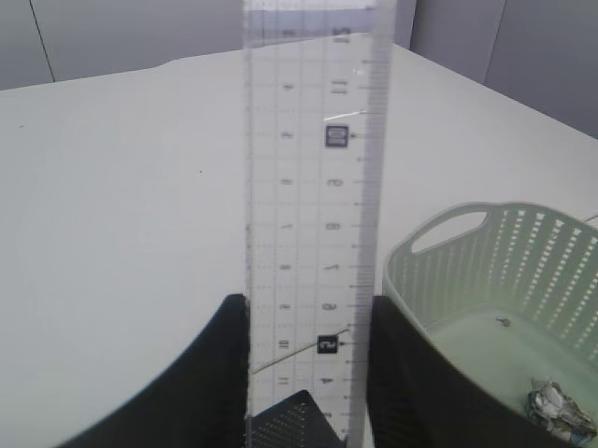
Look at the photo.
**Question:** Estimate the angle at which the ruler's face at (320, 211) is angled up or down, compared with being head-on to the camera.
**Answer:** down by 14°

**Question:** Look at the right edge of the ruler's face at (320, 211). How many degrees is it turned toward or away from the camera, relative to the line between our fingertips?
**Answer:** toward by 1°

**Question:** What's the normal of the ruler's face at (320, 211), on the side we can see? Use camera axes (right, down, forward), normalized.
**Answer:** [-0.02, 0.27, -0.96]

